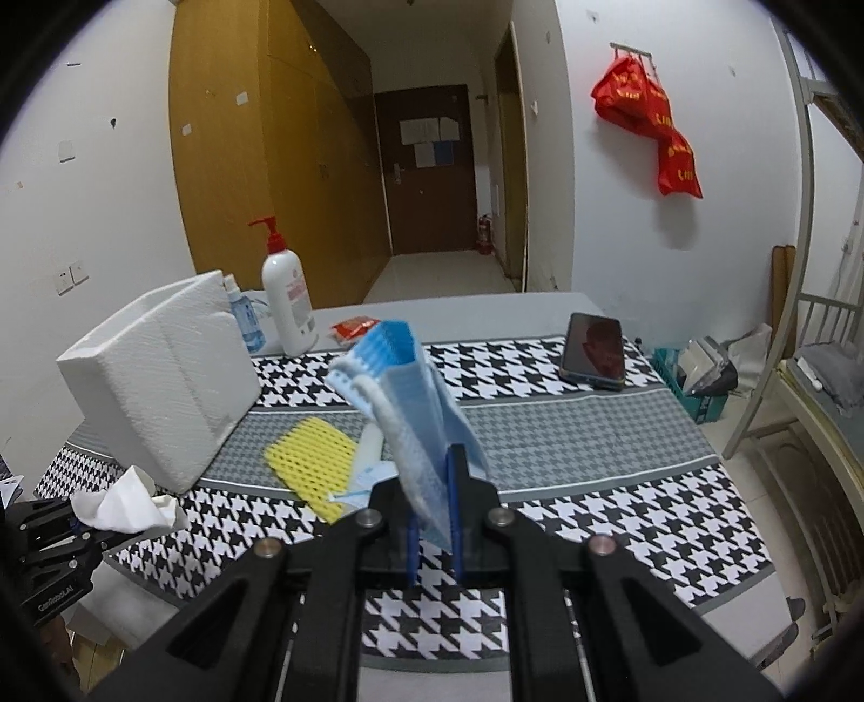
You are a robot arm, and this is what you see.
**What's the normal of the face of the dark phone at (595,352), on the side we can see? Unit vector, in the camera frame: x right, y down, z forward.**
(-0.11, -0.85, -0.52)

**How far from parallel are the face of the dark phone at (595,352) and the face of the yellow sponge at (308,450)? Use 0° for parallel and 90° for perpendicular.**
4°.

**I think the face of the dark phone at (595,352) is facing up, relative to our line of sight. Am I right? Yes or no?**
Yes.

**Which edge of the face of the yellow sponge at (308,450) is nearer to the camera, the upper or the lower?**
The lower edge.

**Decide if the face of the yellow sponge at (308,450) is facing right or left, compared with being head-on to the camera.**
Left.

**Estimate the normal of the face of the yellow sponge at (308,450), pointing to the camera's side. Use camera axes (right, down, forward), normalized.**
(-0.07, -0.82, -0.57)

